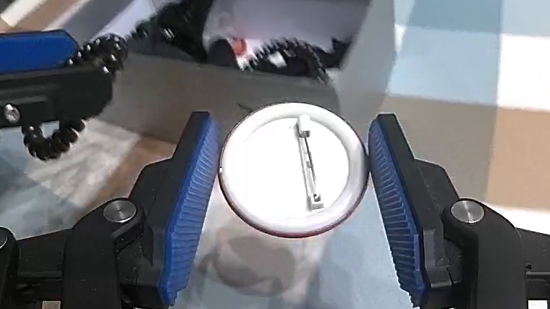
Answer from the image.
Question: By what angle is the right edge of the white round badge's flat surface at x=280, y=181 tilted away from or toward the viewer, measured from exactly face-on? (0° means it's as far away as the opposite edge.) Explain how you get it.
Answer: Normal (right, down, forward): x=-0.07, y=-0.40, z=-0.91
Result: 4° toward

